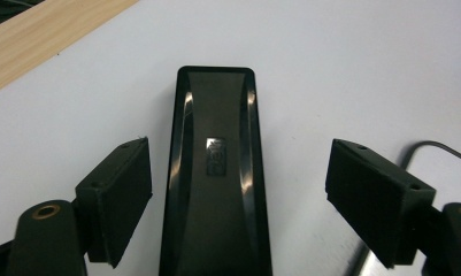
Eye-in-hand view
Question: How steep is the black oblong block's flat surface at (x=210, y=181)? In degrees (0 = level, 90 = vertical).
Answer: 1°

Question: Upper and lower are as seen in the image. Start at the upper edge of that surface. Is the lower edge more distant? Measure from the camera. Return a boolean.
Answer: False

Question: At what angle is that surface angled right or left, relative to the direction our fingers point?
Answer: Right by 3°

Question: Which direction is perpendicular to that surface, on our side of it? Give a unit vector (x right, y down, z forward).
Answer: x=0.08, y=-0.45, z=-0.89

